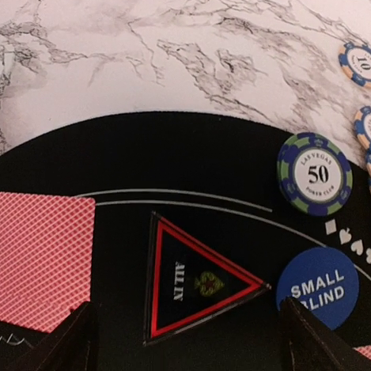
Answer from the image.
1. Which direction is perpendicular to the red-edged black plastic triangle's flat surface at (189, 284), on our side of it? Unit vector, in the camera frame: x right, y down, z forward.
x=-0.07, y=-0.21, z=-0.98
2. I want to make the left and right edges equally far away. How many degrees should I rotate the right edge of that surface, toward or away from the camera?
turn it 3° away from the camera
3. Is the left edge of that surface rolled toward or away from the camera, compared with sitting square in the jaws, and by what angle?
3° away
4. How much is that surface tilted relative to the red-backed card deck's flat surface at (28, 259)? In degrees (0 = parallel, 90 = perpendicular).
0°
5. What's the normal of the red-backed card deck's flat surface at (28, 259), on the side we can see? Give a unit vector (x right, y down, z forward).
x=-0.06, y=-0.20, z=-0.98
